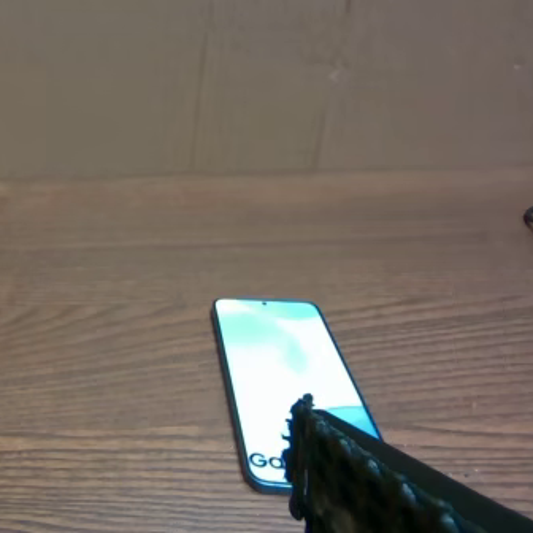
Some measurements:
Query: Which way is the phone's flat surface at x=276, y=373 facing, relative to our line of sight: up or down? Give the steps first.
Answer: Normal (right, down, forward): (0.16, -0.84, -0.52)
Result: up
